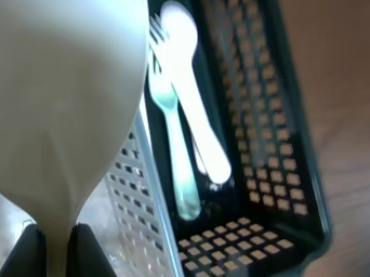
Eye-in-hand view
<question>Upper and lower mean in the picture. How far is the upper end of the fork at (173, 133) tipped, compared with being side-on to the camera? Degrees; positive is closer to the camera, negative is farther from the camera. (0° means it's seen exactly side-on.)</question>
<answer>10</answer>
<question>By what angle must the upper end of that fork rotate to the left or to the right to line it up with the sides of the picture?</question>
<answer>Turn it right by 14 deg.</answer>
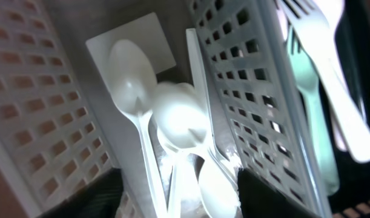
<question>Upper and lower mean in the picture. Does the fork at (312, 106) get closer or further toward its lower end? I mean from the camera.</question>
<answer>Further.</answer>
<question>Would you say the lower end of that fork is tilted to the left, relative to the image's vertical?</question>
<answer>Nope.</answer>
